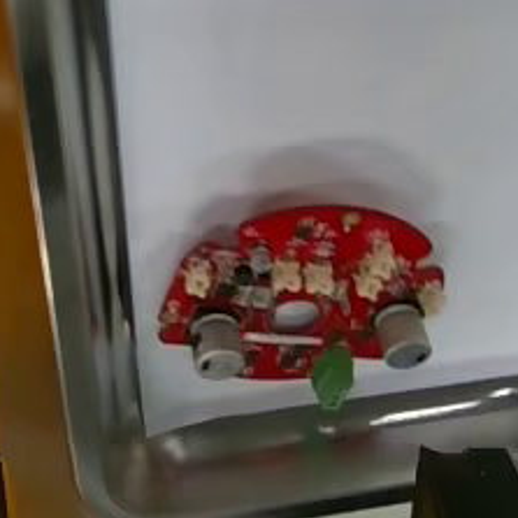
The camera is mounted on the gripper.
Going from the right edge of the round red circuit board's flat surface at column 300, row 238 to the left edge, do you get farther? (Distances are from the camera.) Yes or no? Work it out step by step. Normal (right, down, forward): [0.14, 0.77, -0.63]
Result: no
